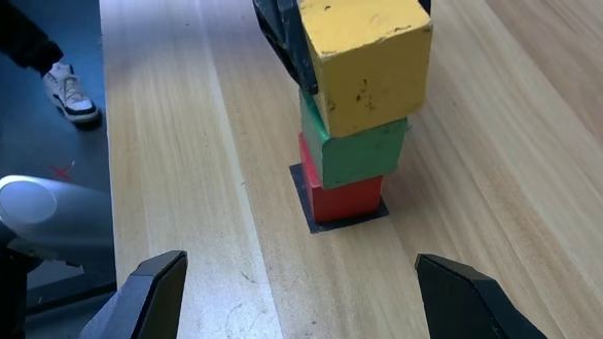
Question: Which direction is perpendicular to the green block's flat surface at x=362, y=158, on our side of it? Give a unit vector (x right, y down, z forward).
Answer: (0.25, 0.74, -0.63)

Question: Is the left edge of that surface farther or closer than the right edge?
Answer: Closer

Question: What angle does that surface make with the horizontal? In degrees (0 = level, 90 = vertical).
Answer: 88°

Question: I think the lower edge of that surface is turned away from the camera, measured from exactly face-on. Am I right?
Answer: Yep

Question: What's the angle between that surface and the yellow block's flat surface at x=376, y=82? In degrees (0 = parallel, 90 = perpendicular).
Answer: 3°

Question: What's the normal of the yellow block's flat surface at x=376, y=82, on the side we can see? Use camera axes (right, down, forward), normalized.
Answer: (0.22, 0.71, -0.67)

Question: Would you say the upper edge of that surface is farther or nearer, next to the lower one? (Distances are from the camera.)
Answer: Nearer

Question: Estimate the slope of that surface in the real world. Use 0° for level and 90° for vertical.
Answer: 85°

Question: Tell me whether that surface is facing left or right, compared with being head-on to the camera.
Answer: Right

